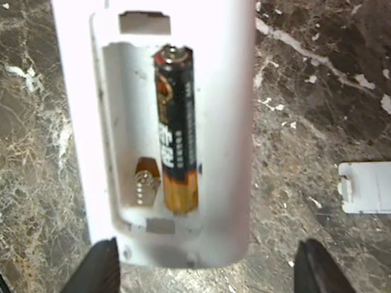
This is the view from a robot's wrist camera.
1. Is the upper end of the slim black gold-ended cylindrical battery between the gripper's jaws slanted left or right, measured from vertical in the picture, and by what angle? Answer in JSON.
{"direction": "left", "degrees": 3}
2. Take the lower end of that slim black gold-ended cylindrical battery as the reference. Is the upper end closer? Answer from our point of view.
yes
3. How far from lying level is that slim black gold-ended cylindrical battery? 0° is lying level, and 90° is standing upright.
29°
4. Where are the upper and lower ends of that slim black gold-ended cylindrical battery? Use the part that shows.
<172, 45> and <181, 214>
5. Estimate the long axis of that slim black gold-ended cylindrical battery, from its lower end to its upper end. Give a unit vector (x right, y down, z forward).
x=-0.03, y=-0.81, z=-0.59
